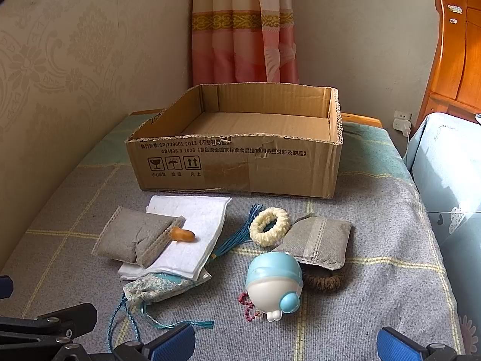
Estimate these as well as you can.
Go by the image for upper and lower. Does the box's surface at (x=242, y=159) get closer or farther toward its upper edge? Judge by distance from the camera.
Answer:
closer
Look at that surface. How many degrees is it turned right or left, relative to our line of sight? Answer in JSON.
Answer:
{"direction": "left", "degrees": 14}
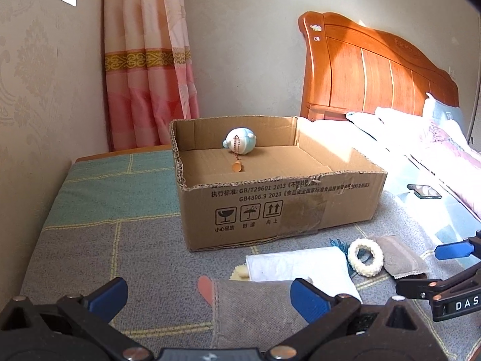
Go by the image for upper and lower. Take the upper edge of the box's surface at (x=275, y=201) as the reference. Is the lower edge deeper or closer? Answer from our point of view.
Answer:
deeper
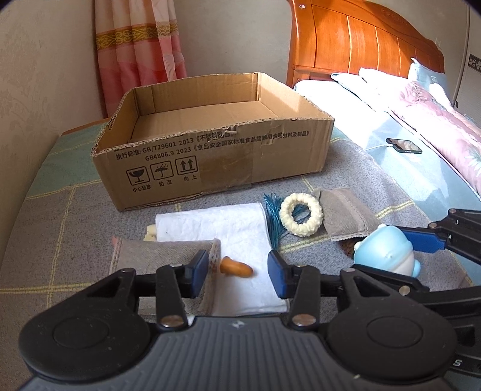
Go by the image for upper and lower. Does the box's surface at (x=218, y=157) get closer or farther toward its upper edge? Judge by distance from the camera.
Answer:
closer
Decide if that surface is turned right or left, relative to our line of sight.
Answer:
right
